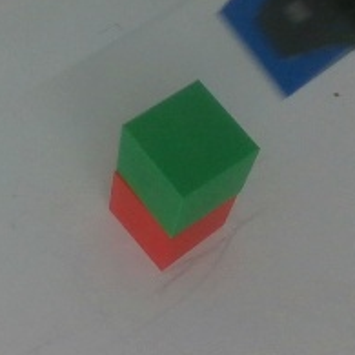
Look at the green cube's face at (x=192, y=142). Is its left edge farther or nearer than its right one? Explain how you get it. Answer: Normal (right, down, forward): [0.11, -0.44, -0.89]
Result: nearer
